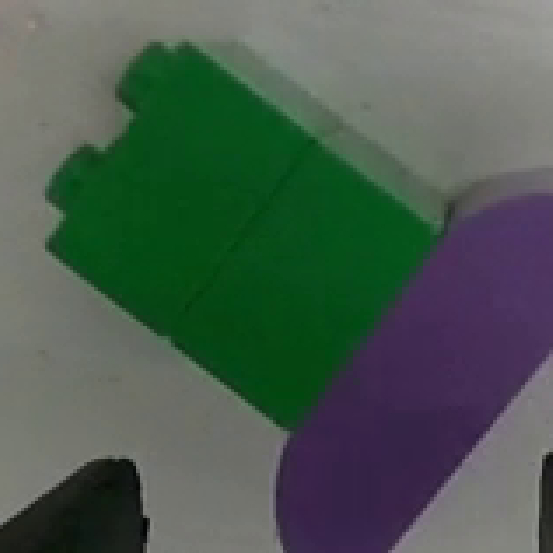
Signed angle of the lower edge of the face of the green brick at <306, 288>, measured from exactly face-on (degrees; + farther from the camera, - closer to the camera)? 10
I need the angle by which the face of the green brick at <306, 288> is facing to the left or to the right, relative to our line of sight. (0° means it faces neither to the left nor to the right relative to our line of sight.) left by 9 degrees
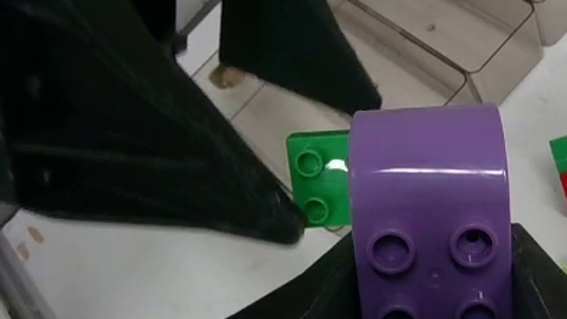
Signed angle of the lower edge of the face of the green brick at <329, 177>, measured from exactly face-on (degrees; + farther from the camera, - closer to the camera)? 18
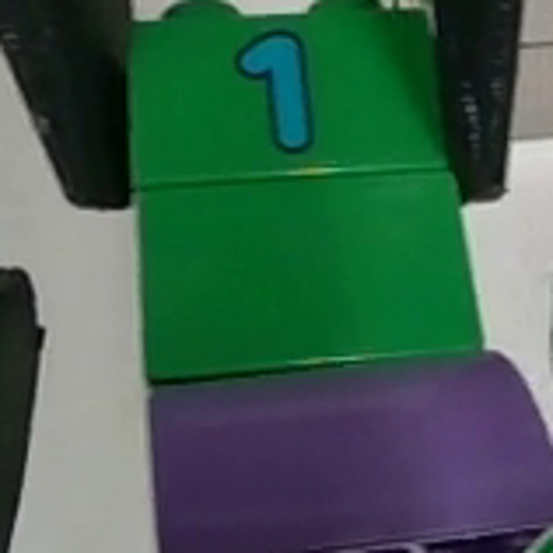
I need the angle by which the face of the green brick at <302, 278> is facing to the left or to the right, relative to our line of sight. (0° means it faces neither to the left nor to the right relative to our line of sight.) right by 1 degree
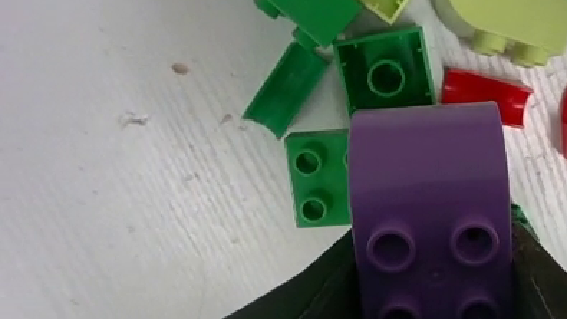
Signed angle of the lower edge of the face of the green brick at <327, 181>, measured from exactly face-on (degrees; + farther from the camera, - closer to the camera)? 11
